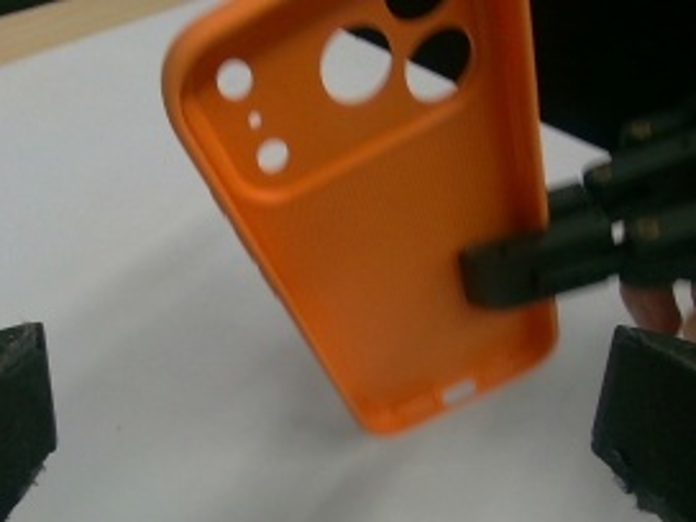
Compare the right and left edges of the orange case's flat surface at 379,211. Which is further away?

right

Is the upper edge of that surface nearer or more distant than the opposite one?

nearer

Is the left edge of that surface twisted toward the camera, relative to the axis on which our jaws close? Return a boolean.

true

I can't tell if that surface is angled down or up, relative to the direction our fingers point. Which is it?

down

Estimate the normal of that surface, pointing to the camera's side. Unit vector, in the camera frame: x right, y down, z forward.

[0.32, 0.54, -0.78]

